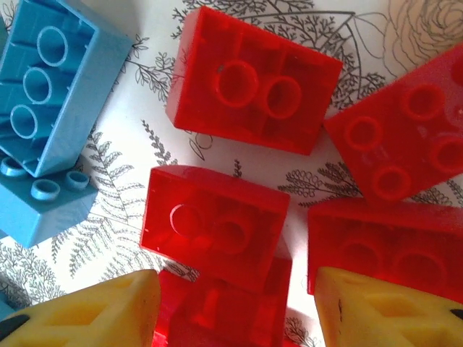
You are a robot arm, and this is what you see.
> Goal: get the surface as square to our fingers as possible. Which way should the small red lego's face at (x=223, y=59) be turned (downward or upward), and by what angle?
turn it upward by 1 deg
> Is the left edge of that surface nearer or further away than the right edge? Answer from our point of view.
nearer
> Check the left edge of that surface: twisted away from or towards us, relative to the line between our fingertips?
towards us
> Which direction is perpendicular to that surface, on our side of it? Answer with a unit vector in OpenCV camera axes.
[0.29, 0.41, -0.86]
